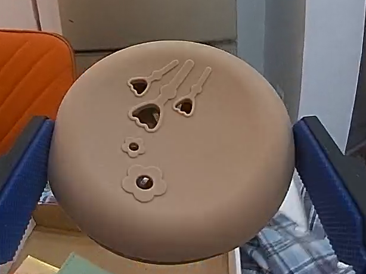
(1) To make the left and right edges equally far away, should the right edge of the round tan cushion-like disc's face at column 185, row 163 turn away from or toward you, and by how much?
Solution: Turn it toward me by 1°.
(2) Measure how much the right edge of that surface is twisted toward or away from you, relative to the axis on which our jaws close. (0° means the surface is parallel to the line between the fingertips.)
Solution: 0°.
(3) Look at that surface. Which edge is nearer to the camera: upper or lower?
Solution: The lower edge.
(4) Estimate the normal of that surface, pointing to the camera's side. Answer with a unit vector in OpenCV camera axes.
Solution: x=0.01, y=-0.51, z=-0.86
